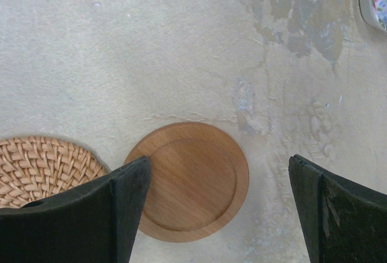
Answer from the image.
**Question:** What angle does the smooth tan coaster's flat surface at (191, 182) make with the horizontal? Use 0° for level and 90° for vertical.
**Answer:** 2°.

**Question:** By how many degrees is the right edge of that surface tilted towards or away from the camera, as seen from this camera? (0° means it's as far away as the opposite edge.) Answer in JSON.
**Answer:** {"direction": "away", "degrees": 11}

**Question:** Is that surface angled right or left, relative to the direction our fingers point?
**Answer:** Right.

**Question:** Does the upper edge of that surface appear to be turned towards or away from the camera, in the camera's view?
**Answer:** Towards.

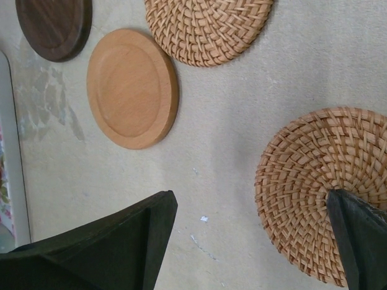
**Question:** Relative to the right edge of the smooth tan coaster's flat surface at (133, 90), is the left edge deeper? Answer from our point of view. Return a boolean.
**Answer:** True

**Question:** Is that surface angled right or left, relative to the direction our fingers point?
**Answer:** Left.

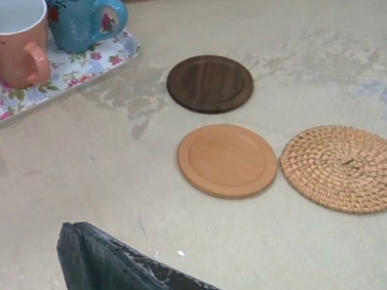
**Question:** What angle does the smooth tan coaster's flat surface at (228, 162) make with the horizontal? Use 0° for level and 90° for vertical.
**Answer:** 0°.

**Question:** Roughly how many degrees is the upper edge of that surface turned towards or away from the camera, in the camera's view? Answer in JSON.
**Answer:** {"direction": "away", "degrees": 36}

